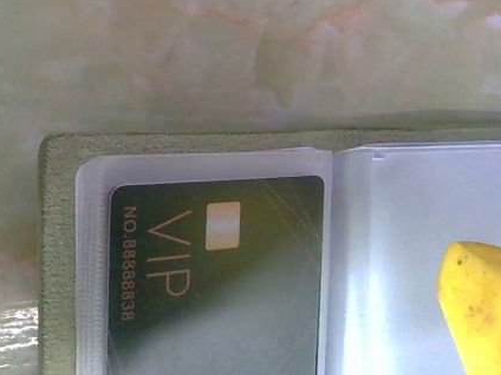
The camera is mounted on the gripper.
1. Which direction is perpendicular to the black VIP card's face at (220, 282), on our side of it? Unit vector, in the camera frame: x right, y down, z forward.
[0.40, 0.22, -0.89]
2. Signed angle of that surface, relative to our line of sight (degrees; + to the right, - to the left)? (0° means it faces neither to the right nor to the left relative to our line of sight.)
21
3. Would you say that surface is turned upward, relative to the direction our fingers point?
Yes.
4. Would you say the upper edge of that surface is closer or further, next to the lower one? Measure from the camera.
Closer.
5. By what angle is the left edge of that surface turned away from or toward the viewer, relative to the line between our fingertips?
19 degrees toward.
